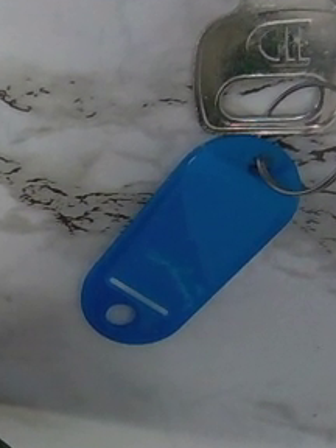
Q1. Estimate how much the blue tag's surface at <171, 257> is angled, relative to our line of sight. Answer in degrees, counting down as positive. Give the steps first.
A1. Normal (right, down, forward): [0.01, 0.39, -0.92]
Result: 26

